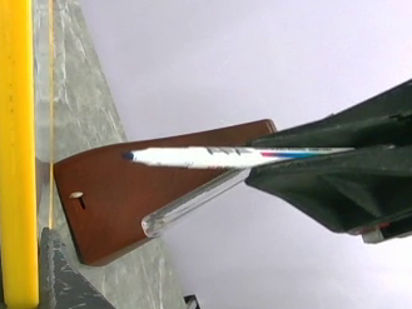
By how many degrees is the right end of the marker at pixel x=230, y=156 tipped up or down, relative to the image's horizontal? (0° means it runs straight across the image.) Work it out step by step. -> Ends: right x=352, y=153; left x=123, y=159
Result: 1° up
